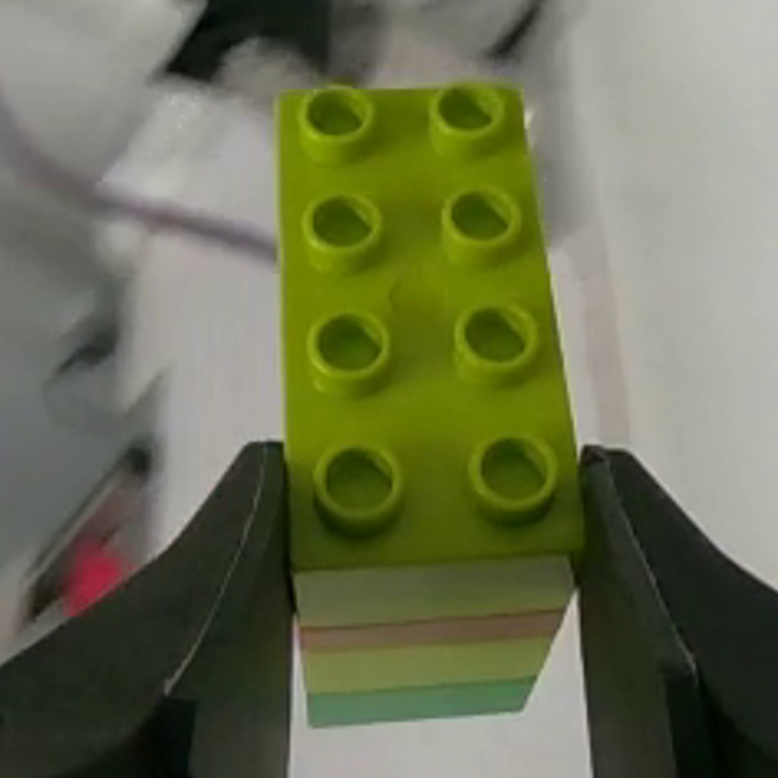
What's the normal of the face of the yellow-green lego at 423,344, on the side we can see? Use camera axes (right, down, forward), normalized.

[-0.02, -0.51, -0.86]

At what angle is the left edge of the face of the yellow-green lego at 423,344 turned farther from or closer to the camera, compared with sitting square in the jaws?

Closer to the camera by 2 degrees

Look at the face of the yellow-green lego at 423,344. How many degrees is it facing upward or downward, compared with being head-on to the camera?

Upward by 33 degrees

